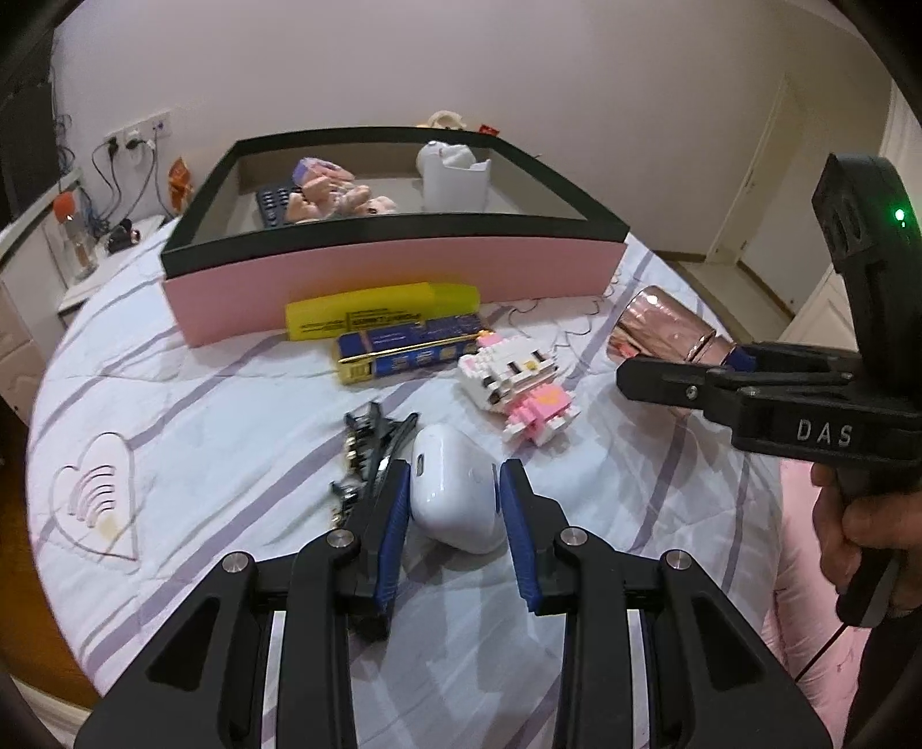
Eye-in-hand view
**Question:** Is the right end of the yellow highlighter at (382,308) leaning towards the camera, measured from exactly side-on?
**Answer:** no

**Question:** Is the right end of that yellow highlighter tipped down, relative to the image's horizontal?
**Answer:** no

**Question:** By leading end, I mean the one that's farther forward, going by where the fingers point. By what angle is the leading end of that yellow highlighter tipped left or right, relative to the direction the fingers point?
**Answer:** right by 71 degrees

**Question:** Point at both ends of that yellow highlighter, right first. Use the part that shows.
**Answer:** (478,295) and (286,325)

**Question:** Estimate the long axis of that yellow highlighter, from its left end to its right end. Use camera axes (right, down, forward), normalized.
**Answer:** (0.93, -0.18, 0.32)

